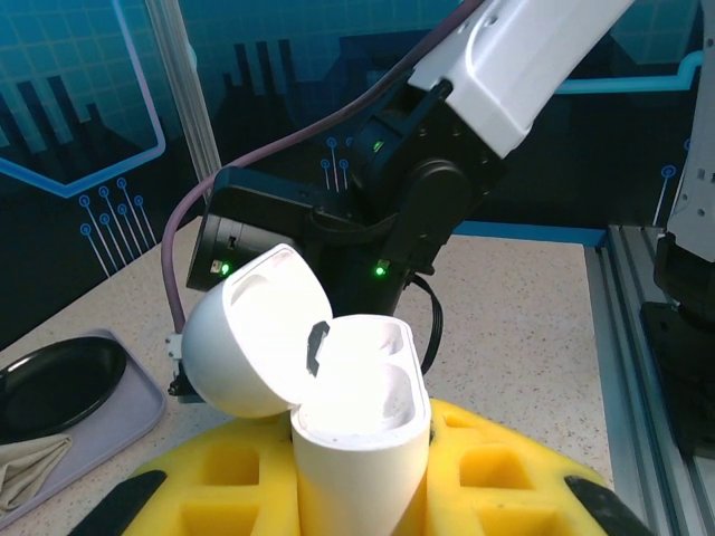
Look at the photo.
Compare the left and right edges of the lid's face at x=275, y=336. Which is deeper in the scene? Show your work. Normal (right, down, forward): [0.83, -0.51, -0.20]
Result: Right
